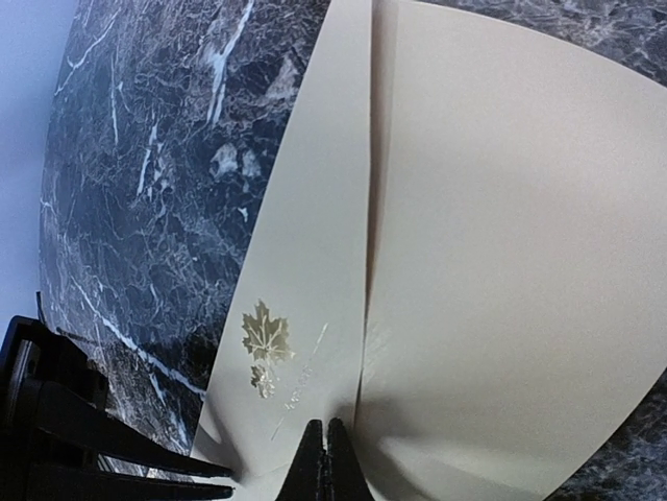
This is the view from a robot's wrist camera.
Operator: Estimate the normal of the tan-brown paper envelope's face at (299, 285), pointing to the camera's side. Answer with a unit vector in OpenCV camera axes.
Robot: x=-0.59, y=0.04, z=-0.81
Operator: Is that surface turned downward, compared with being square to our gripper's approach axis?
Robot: No.
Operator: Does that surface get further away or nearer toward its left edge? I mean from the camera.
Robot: Further away.
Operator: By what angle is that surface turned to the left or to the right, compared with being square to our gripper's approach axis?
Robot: To the left by 40 deg.
